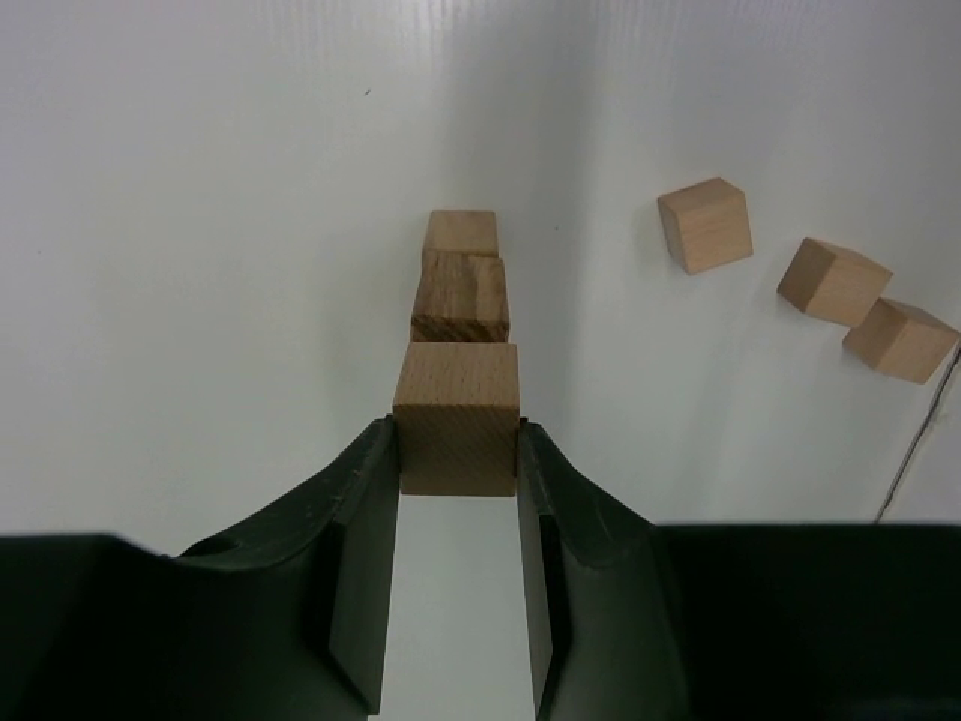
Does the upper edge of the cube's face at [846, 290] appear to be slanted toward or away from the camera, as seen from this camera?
toward the camera
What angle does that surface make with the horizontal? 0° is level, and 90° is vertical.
1°
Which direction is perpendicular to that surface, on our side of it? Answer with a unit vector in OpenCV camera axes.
(-0.03, 0.48, -0.88)
